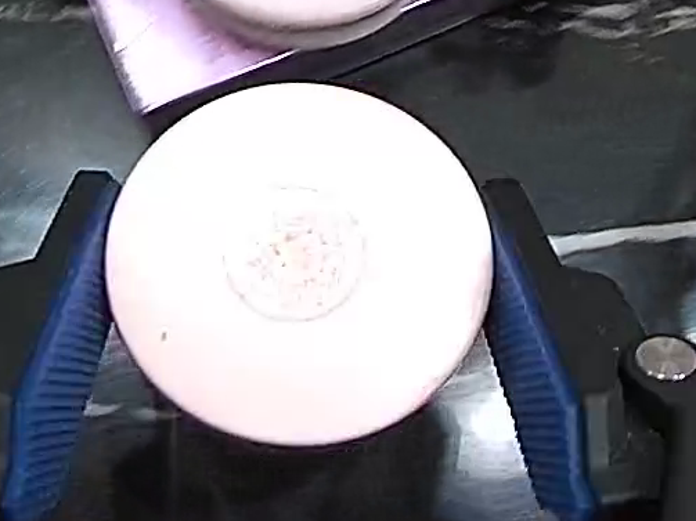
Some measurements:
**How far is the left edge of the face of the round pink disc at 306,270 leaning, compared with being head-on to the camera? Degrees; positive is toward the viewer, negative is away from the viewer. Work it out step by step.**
Normal (right, down, forward): x=0.06, y=-0.29, z=-0.96
Result: 1

